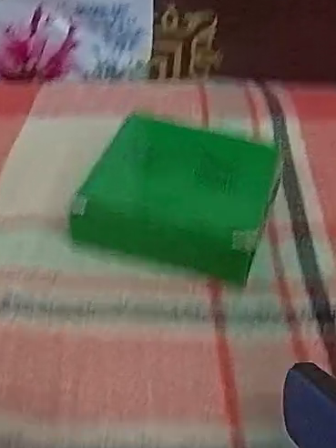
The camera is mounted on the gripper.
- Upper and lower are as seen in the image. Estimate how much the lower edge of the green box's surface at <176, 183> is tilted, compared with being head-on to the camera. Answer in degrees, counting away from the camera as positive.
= -55
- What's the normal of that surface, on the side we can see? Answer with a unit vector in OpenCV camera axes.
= (0.08, -0.78, -0.62)
